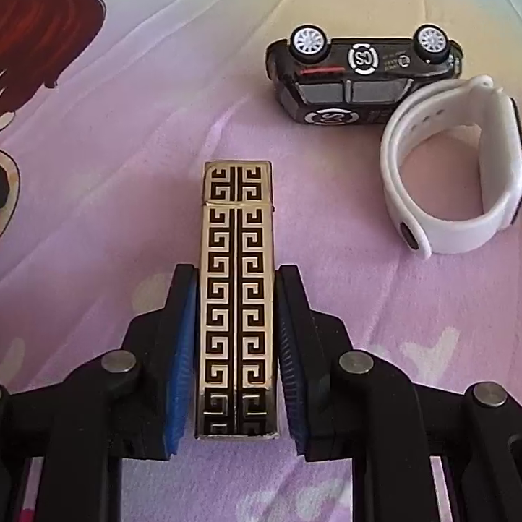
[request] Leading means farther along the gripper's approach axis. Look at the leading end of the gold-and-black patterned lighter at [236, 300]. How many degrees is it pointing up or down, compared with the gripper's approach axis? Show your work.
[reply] Ends: upper [238, 160]; lower [233, 437]
Axis, lower to upper (right, down, forward): [-0.02, -0.89, 0.45]
Fingers: [-0.07, -0.46, 0.88]
Result: Up by 36 degrees.
